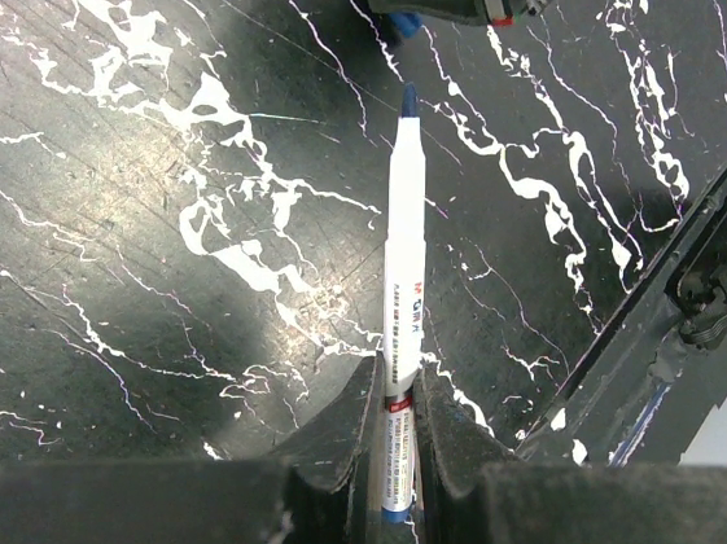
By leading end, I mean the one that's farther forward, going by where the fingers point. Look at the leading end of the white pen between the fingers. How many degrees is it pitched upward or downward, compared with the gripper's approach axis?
67 deg up.

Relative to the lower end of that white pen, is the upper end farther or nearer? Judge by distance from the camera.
Nearer.

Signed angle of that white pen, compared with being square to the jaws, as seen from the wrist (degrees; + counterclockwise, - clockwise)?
-2

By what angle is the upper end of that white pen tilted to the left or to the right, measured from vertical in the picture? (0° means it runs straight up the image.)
2 deg right.

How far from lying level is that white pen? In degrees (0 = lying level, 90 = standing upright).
22 deg.

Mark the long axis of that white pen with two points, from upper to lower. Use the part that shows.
(413, 84) and (395, 521)

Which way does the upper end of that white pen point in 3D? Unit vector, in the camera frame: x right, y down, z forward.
[0.00, -0.92, -0.38]

